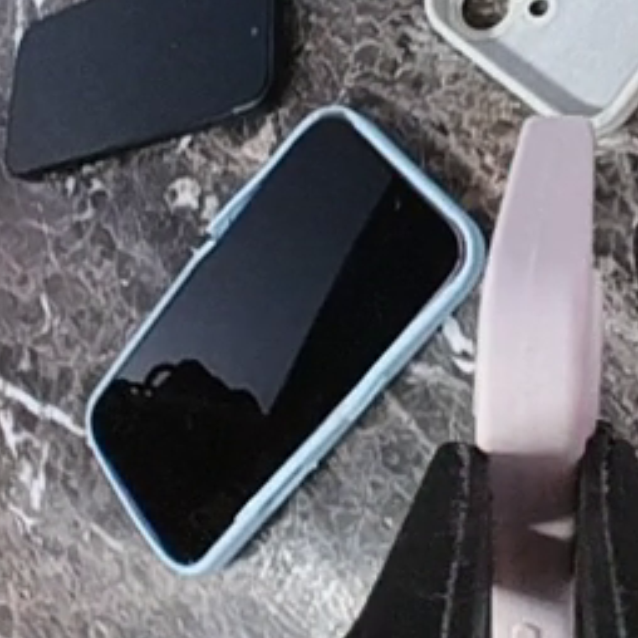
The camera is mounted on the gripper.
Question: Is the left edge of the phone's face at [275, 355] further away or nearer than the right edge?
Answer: Further away

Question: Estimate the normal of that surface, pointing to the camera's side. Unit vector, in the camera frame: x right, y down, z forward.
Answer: [-0.55, -0.08, -0.83]

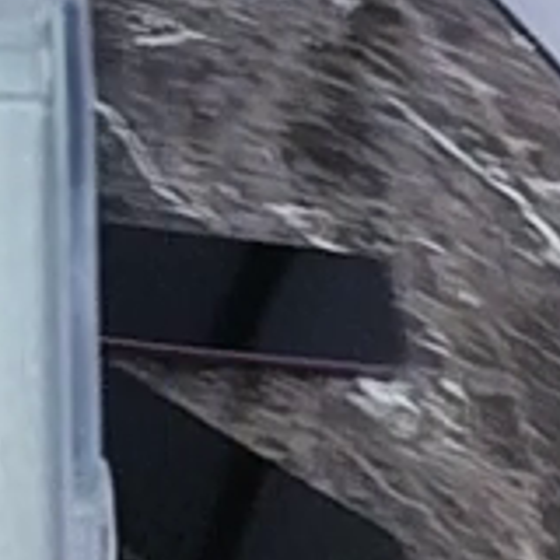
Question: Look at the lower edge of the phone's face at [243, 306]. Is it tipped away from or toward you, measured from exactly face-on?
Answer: Toward

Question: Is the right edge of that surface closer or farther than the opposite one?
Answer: Farther

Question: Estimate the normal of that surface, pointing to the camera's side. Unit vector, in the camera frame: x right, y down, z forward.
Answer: [0.27, -0.69, -0.67]

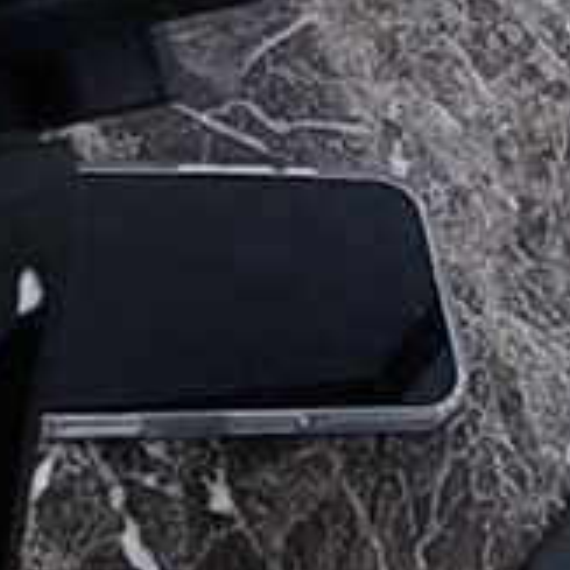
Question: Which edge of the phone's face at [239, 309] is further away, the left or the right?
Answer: Right

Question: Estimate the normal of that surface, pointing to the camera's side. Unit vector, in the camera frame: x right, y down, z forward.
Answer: [0.27, -0.50, -0.82]

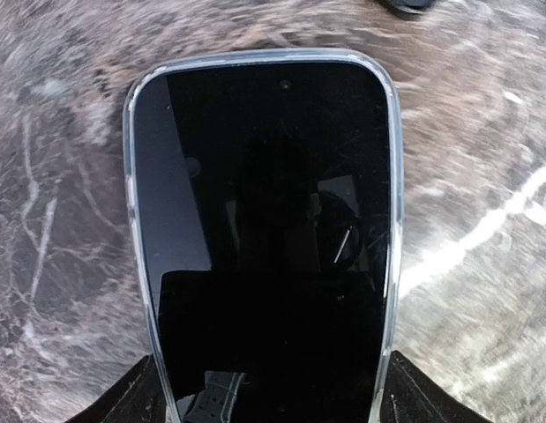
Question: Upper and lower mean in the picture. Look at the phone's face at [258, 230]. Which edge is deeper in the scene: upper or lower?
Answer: Lower

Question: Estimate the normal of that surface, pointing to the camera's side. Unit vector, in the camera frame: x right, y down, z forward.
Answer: [0.03, 0.09, -1.00]

